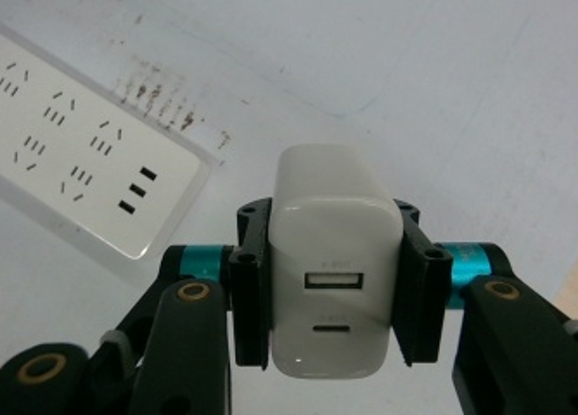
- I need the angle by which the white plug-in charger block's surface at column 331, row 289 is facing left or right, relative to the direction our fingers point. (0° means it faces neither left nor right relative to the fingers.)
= 0°
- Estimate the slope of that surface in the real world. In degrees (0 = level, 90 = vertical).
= 23°
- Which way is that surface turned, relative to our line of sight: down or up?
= down
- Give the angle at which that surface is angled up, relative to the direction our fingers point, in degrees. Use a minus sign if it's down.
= 0
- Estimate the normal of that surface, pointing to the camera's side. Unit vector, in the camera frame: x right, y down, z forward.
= x=0.02, y=0.31, z=-0.95
